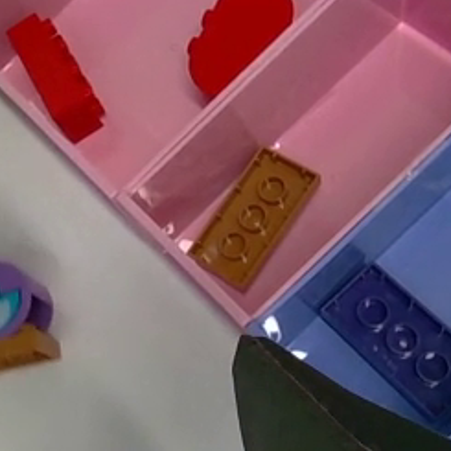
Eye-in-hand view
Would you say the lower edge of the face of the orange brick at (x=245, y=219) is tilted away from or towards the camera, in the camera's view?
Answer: towards the camera
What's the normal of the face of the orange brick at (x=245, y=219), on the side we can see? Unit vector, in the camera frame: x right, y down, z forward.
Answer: [-0.14, -0.30, -0.94]
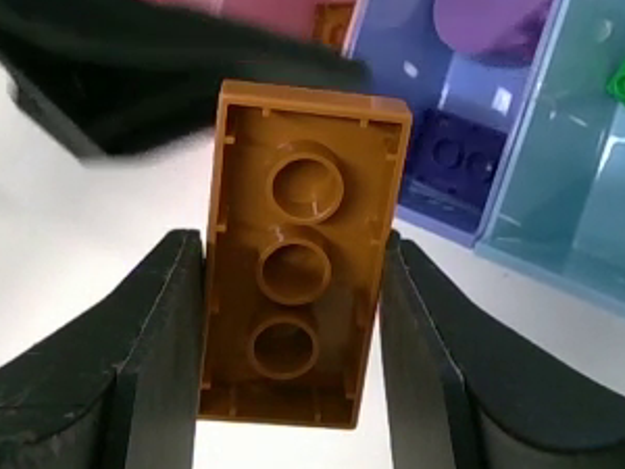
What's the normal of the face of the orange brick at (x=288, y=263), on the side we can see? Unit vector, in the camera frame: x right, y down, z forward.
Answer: [0.06, 0.39, -0.92]
